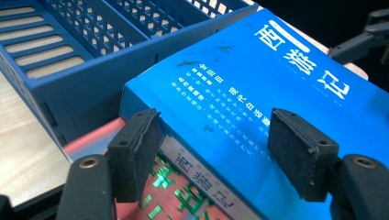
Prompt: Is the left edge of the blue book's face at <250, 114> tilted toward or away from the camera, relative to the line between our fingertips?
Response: toward

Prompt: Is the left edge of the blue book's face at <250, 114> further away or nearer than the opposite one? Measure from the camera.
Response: nearer

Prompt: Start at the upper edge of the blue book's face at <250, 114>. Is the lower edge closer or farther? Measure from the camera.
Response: closer

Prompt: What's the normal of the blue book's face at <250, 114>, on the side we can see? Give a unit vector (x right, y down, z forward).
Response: (0.27, -0.53, -0.80)

